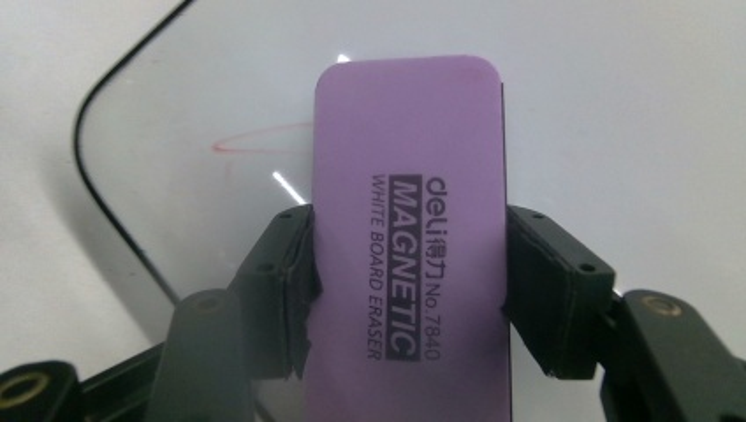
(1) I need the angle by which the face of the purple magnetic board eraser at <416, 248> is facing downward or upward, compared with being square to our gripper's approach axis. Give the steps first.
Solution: Normal (right, down, forward): [-0.14, -0.14, -0.98]
Fingers: [-0.01, -0.31, 0.95]
Result: up by 26°
